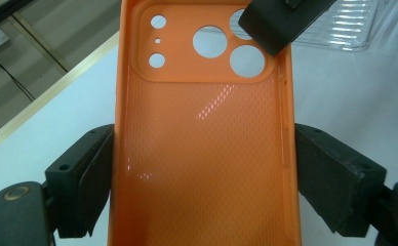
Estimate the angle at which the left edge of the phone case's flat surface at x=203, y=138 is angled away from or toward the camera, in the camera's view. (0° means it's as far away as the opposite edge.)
toward the camera by 6 degrees
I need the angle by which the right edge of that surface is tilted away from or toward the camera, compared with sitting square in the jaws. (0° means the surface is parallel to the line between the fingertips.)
0 degrees
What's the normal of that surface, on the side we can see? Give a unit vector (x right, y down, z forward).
x=0.08, y=-0.14, z=-0.99
